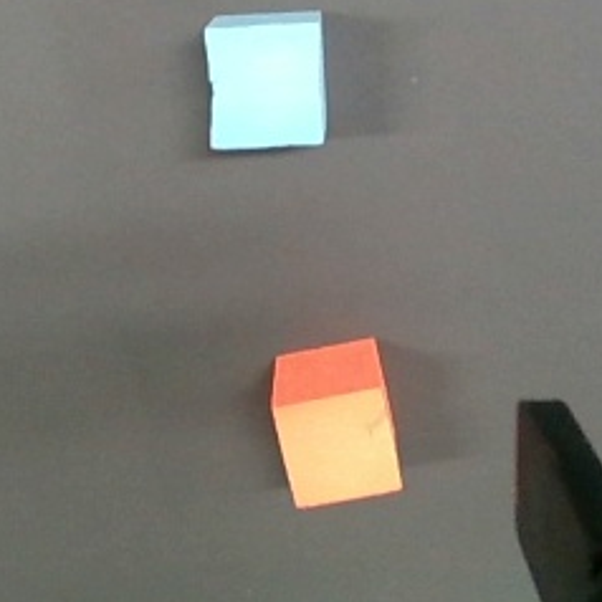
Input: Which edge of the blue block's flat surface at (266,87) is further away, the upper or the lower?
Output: the lower edge
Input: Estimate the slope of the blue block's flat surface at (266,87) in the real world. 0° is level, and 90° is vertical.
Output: 2 degrees
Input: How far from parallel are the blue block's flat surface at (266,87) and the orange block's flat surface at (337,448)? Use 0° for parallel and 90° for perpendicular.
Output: 3 degrees
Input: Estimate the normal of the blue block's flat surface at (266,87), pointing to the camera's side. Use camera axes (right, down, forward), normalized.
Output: (0.01, 0.37, -0.93)
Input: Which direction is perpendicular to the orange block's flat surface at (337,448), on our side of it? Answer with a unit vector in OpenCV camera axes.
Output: (-0.01, 0.33, -0.94)
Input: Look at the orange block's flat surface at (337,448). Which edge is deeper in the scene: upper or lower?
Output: the lower edge
